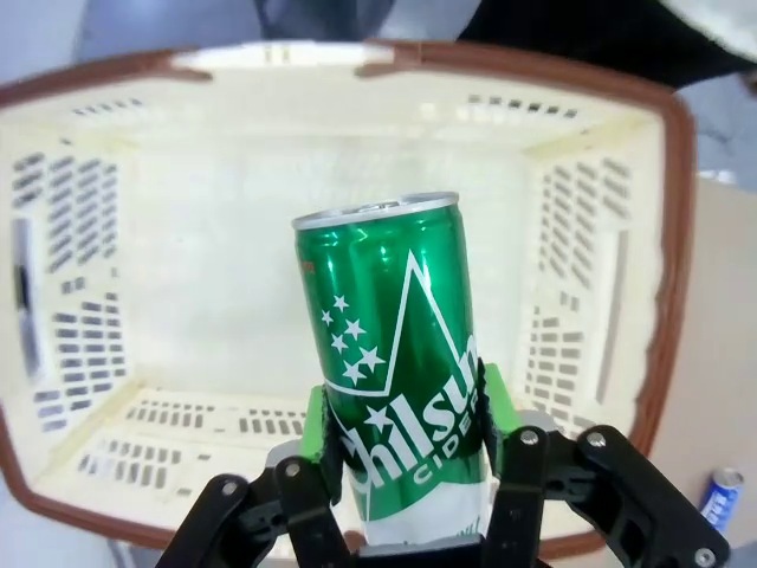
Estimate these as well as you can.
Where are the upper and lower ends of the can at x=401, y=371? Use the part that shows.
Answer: x=375, y=201 and x=426, y=542
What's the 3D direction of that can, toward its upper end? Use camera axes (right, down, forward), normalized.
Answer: x=-0.15, y=-0.97, z=-0.21
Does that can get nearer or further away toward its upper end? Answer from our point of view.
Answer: Nearer
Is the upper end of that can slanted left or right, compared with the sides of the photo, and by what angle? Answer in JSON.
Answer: {"direction": "left", "degrees": 8}
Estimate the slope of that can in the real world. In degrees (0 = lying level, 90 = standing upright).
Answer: 2°
